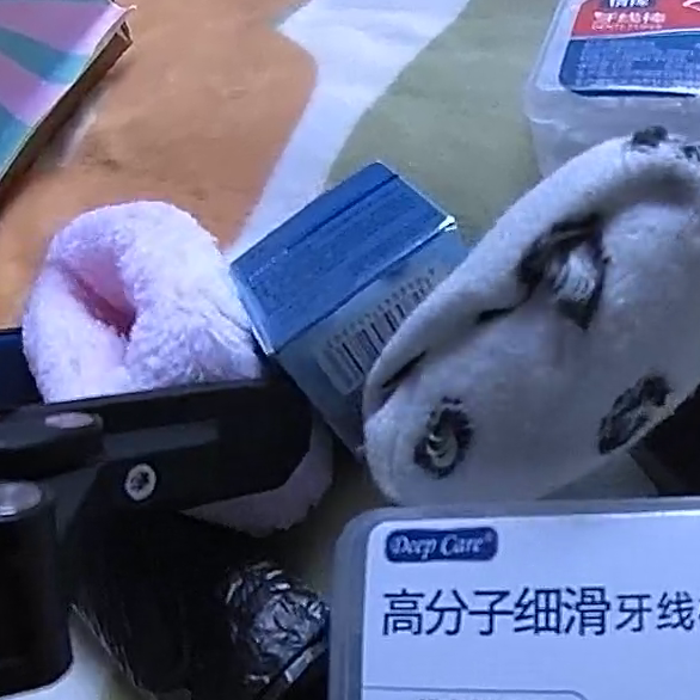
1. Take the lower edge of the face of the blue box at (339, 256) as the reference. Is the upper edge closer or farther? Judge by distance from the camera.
Farther
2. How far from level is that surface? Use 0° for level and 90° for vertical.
0 degrees
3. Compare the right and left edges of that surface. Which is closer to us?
Right
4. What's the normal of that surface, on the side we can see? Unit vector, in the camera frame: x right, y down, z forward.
(-0.40, -0.51, -0.76)
